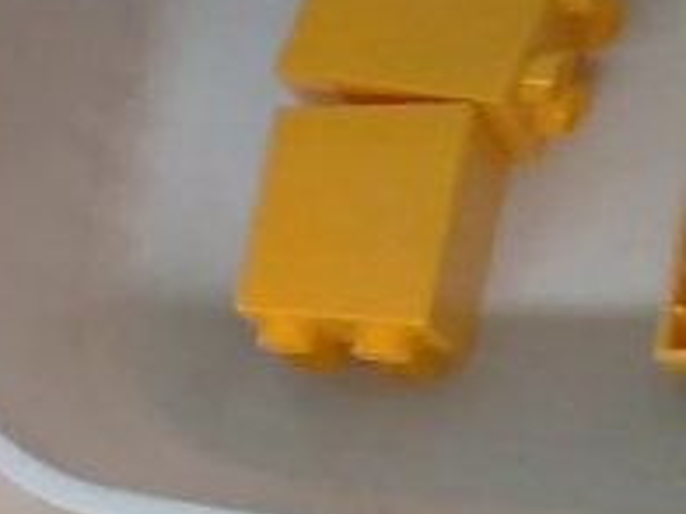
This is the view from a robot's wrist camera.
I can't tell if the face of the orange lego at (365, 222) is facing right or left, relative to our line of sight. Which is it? left
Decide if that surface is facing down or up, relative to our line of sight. up
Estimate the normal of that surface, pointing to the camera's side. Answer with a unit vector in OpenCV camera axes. (-0.27, -0.26, -0.93)
